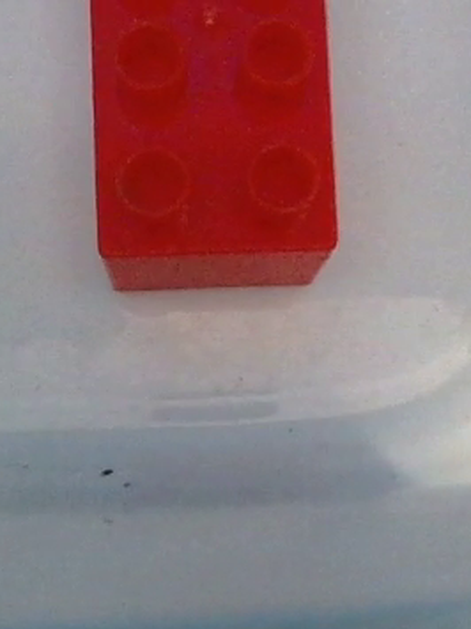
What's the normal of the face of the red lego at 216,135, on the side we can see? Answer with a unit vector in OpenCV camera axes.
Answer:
[0.05, -0.16, -0.99]
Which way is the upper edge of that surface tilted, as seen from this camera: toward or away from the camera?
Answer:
Away from the camera.
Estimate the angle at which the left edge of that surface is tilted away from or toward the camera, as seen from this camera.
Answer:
Toward the camera by 1 deg.
